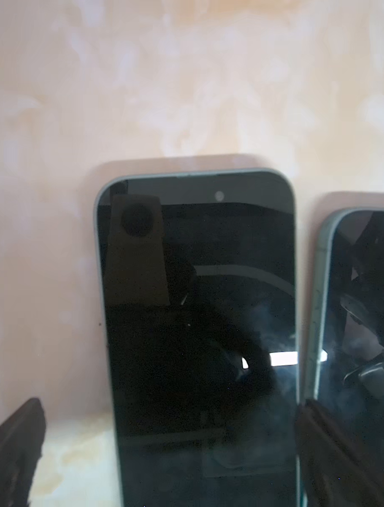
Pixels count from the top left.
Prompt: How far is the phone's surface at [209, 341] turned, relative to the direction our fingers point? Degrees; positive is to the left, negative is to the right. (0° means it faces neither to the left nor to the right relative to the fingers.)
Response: -6

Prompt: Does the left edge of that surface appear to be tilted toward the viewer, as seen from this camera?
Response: Yes.

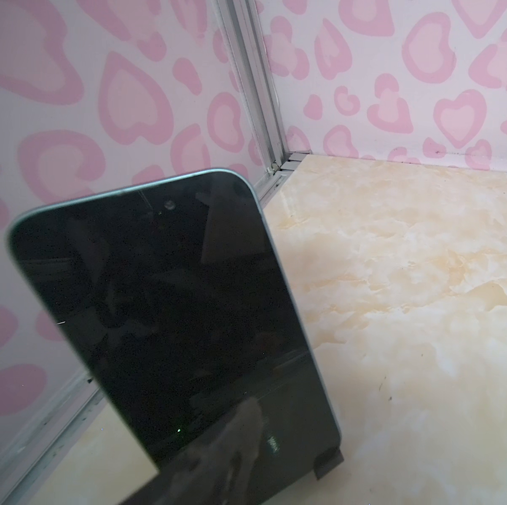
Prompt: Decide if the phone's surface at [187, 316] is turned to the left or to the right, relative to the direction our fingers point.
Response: Right.

